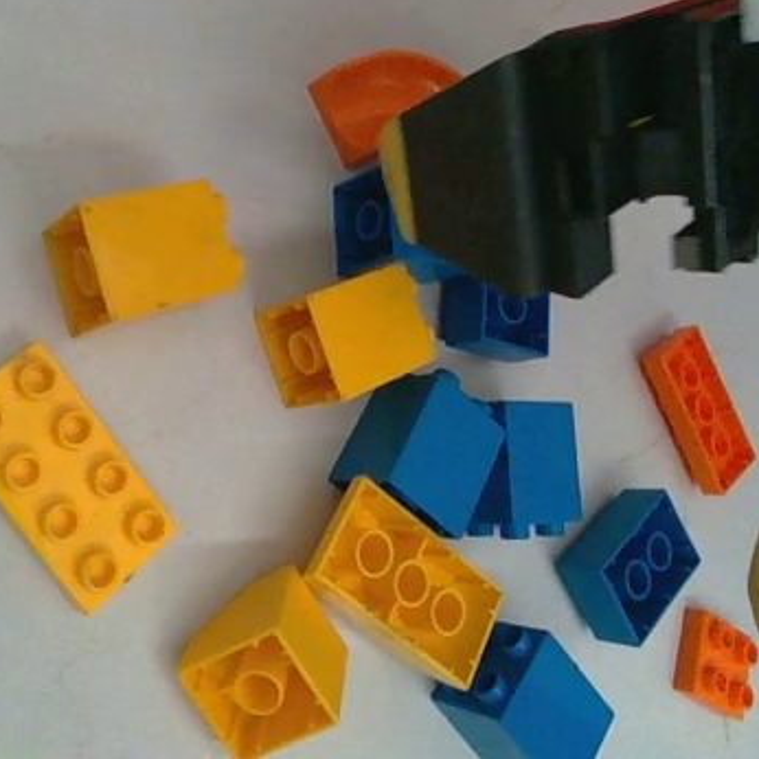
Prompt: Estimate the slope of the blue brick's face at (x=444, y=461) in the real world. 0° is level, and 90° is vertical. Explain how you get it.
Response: Normal (right, down, forward): (0.59, -0.08, -0.81)
Up: (0.60, -0.10, -0.80)
Result: 1 degree

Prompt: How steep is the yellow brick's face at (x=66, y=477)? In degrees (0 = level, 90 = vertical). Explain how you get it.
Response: Normal (right, down, forward): (0.59, -0.09, -0.80)
Up: (0.60, -0.10, -0.80)
Result: 1 degree

